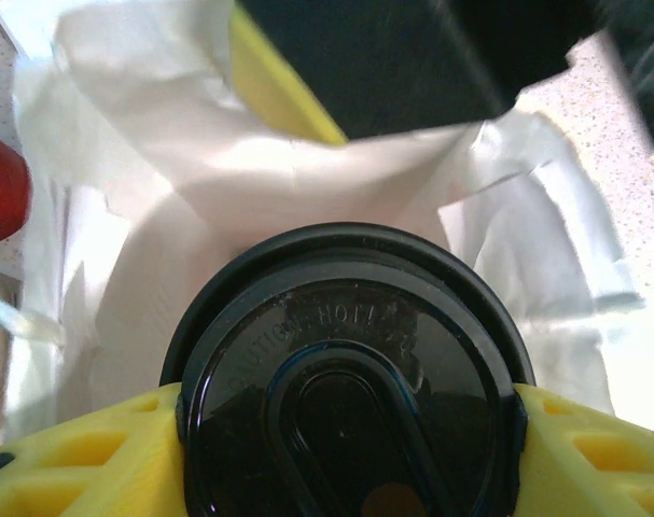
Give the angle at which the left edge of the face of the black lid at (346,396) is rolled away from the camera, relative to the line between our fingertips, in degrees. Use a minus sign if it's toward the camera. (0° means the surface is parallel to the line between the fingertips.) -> -4
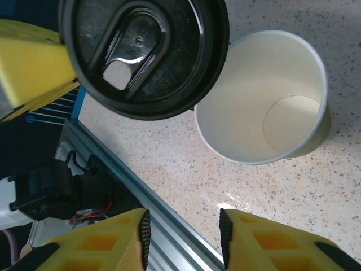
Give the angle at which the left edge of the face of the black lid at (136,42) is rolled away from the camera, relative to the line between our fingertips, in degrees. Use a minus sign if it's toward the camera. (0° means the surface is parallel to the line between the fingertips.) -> 6
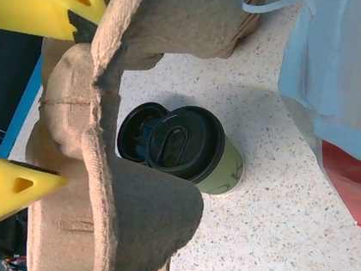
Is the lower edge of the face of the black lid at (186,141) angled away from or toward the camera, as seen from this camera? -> toward
